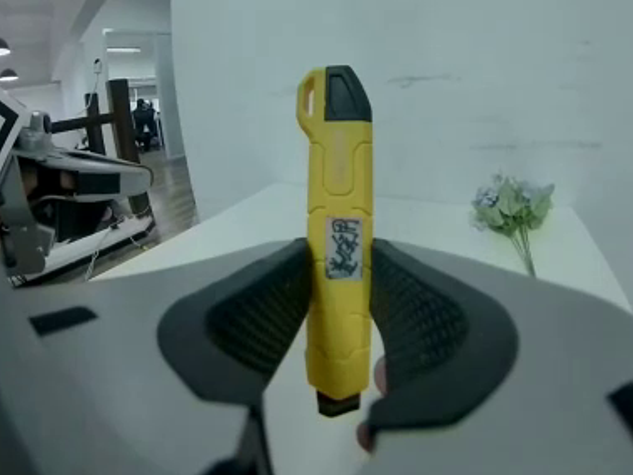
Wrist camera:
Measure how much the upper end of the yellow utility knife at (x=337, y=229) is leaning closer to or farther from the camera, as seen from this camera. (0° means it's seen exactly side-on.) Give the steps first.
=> Ends: upper (x=332, y=68); lower (x=345, y=415)
Axis, lower to upper (right, down, forward): [-0.03, -0.98, -0.19]
Result: 15 degrees closer.
